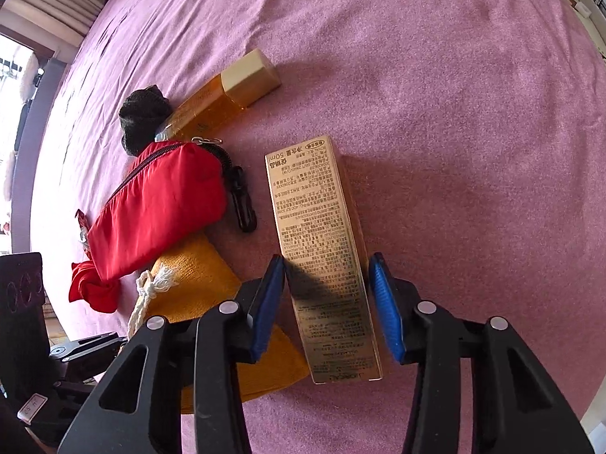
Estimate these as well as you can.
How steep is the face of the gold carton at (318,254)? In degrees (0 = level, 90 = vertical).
3 degrees.

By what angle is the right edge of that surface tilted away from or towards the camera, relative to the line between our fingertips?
Towards by 15 degrees.

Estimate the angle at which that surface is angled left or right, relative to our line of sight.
Left by 16 degrees.

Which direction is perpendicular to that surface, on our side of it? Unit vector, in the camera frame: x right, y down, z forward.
(-0.34, -0.06, -0.94)

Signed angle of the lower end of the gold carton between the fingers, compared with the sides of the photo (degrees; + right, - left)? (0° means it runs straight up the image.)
11

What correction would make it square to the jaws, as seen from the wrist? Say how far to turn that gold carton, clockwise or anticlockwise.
Turn it clockwise by 12 degrees.

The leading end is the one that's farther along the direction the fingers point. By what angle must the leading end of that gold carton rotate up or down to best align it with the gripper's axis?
Turn it down by 62 degrees.

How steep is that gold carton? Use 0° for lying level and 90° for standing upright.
2 degrees.

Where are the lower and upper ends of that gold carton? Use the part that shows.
(348,386) and (302,139)

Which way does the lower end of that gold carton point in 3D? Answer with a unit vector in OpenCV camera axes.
(0.16, 0.98, -0.13)

